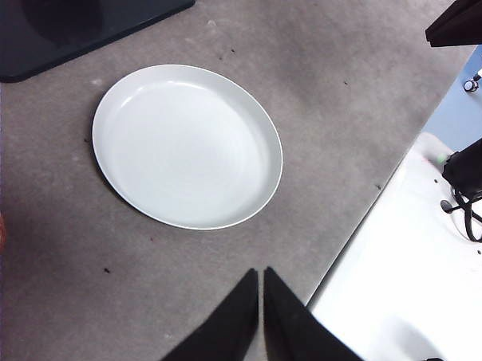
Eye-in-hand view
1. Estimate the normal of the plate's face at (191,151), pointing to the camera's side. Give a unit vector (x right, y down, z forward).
[0.35, -0.42, -0.84]
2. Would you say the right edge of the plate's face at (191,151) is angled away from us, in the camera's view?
Yes
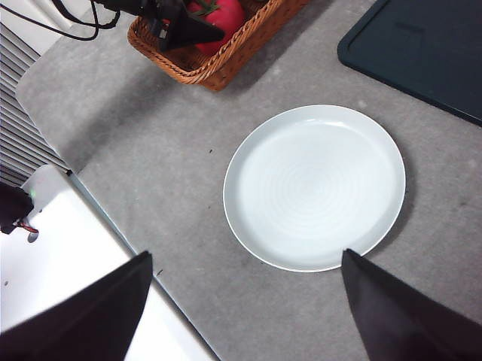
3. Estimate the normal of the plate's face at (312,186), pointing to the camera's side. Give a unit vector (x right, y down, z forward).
[-0.37, -0.39, -0.84]
